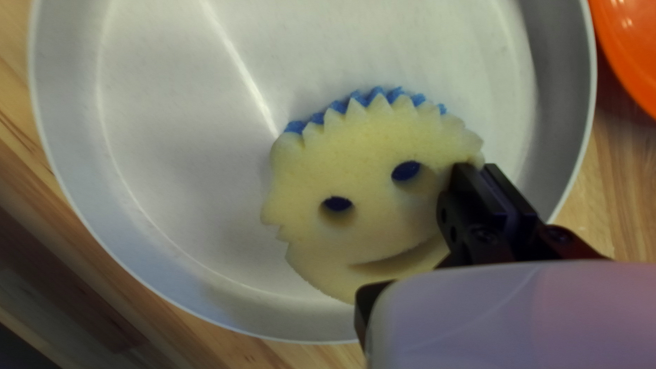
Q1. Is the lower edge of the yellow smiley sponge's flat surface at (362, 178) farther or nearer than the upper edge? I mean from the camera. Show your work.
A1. Normal (right, down, forward): (-0.05, 0.45, -0.89)
Result: Farther

